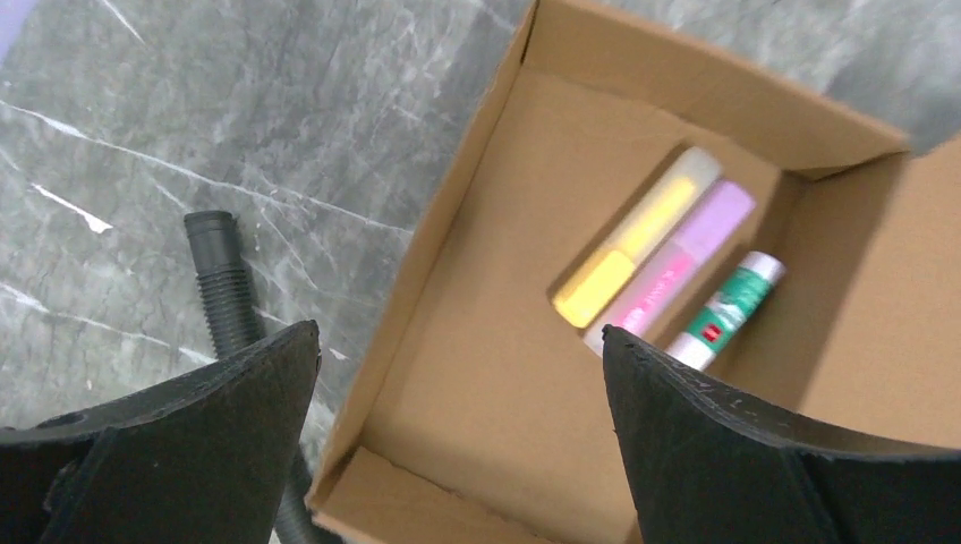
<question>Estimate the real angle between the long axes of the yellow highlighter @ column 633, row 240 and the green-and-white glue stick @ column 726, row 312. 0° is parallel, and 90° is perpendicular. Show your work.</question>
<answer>Ends: lower column 564, row 318; upper column 710, row 155
Axis, upper to lower (right, down, forward): x=-0.67, y=0.74, z=-0.04
Other ends: upper column 771, row 256; lower column 683, row 364
Other axis, lower to upper: x=0.64, y=-0.77, z=0.02
Result: 3°</answer>
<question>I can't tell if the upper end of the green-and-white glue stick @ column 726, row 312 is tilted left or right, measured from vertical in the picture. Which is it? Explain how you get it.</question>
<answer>Ends: upper column 771, row 256; lower column 683, row 364
Result: right</answer>
